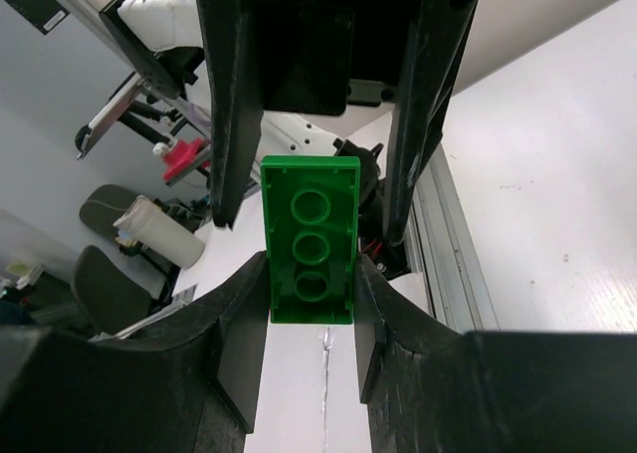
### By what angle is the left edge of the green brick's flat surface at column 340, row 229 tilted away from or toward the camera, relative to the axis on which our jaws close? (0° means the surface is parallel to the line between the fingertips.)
2 degrees toward

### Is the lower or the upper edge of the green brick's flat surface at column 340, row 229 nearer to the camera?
upper

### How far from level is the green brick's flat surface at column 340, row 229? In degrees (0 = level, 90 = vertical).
76 degrees

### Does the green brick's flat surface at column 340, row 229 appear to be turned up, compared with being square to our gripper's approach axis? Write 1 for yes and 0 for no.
1

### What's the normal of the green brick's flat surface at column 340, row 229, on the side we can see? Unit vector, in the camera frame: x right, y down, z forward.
[0.01, 0.44, -0.90]

